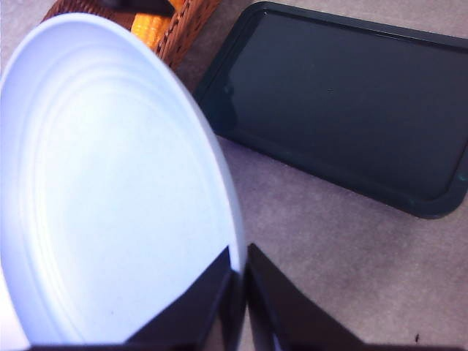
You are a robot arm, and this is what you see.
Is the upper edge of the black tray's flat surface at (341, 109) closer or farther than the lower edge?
Farther.
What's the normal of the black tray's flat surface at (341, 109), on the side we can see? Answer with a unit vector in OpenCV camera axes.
[-0.32, -0.33, -0.89]
